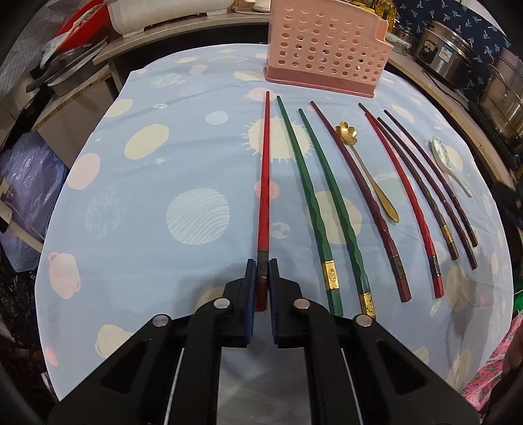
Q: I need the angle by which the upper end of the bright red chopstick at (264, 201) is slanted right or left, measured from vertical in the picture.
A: 2° right
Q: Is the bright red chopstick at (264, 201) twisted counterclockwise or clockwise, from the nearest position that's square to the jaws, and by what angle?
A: 3° clockwise
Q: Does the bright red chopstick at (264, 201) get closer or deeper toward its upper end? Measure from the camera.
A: Deeper
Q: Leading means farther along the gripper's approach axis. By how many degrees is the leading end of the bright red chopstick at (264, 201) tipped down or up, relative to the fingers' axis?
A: 46° up
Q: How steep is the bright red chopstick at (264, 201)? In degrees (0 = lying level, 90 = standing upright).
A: 1°
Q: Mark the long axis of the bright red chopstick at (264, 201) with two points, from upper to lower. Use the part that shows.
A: (267, 91) and (261, 311)
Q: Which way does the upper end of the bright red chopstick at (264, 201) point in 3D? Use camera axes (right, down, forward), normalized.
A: x=0.03, y=-0.88, z=0.48
